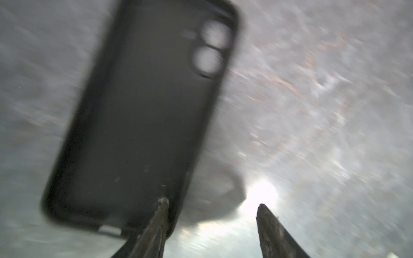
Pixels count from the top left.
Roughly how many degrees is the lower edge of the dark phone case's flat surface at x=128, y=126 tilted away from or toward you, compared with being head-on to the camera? Away by 5°.
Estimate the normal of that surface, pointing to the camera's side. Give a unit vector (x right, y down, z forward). x=0.13, y=0.09, z=-0.99
